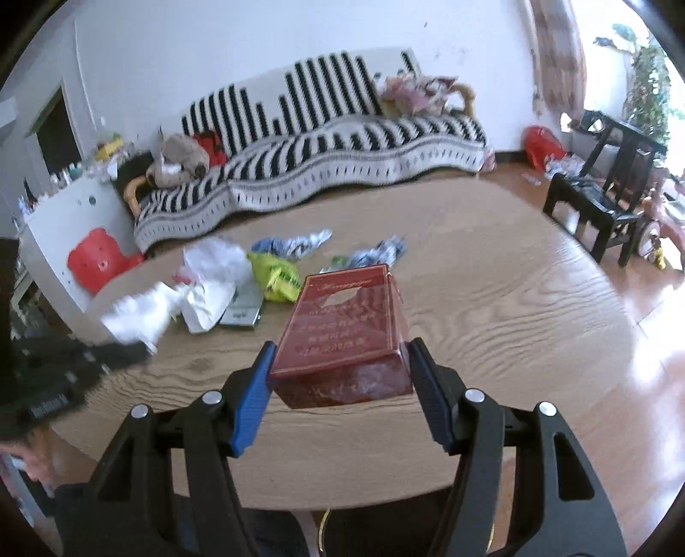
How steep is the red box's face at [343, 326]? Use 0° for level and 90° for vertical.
13°
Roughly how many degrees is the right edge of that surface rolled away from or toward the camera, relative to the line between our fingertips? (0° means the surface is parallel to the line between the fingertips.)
Toward by 12°
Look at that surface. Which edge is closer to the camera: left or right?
Right
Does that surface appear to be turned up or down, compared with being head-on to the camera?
Up
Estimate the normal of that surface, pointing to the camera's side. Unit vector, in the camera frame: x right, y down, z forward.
(-0.21, -0.86, -0.47)
